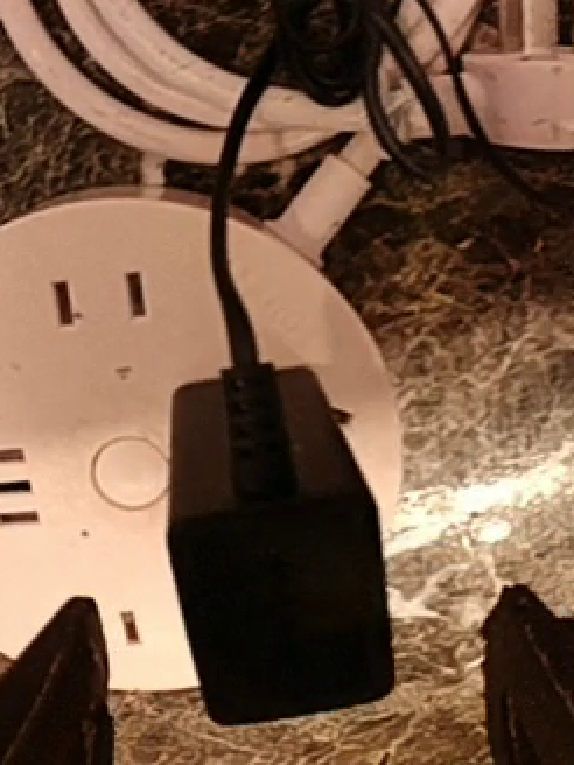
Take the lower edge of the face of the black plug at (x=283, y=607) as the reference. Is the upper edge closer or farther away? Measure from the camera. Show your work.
Normal (right, down, forward): (0.11, 0.30, -0.95)
Result: closer
